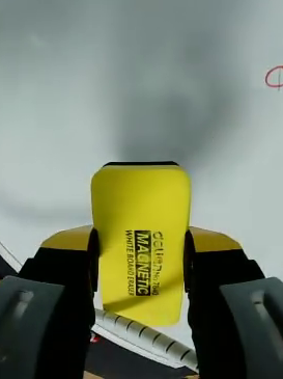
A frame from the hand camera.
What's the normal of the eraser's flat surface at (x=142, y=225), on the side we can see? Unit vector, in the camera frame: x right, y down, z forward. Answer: (0.01, 0.09, -1.00)
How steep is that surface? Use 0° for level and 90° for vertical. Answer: 12°
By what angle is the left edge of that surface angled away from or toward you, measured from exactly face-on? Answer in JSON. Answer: {"direction": "toward", "degrees": 1}
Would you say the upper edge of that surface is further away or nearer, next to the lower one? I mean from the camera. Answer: nearer
